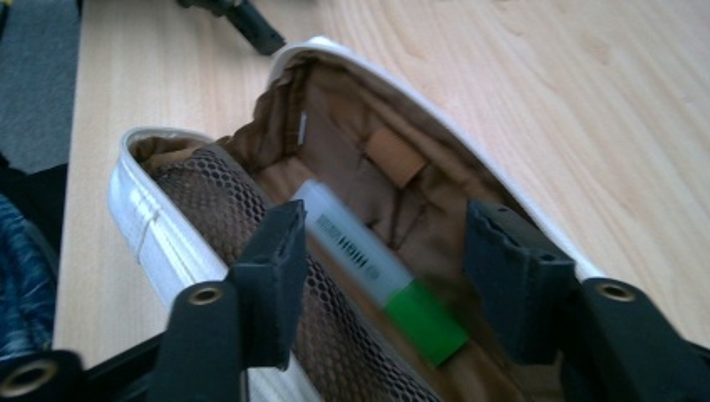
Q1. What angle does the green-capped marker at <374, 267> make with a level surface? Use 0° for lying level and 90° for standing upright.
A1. 2°

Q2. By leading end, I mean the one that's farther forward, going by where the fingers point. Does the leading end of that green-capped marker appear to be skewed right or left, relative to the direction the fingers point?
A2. Left

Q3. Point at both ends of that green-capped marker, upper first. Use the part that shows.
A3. <301, 187> and <453, 355>

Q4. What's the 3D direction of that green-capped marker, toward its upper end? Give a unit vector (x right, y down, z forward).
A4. (-0.67, -0.70, 0.25)

